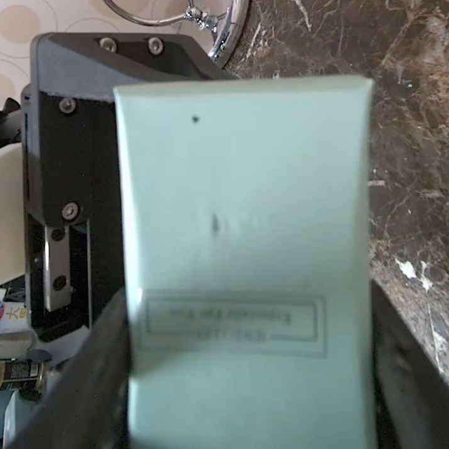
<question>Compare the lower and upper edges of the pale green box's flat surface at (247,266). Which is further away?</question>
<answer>lower</answer>
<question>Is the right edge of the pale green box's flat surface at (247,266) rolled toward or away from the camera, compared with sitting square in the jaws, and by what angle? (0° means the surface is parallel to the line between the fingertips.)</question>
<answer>6° toward</answer>
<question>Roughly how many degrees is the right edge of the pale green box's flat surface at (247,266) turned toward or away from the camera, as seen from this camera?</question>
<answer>7° toward</answer>
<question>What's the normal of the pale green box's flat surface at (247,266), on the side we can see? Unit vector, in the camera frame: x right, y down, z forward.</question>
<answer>[-0.17, 0.22, -0.96]</answer>
